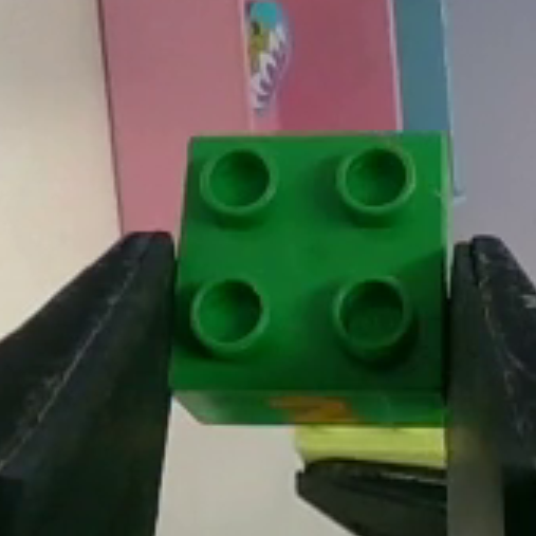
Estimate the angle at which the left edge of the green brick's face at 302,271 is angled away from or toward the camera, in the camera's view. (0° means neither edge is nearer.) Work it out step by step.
Normal (right, down, forward): x=-0.15, y=-0.26, z=-0.95
Result: Away by 7°.

